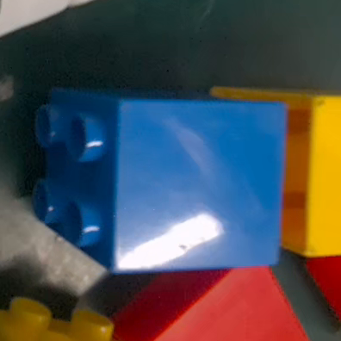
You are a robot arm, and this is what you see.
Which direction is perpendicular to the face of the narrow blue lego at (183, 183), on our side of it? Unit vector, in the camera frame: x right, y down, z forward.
(0.57, 0.23, -0.79)
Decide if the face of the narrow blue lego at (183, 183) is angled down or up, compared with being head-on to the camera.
Down
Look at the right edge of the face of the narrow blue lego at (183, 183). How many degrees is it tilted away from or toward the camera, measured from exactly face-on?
Away by 37 deg
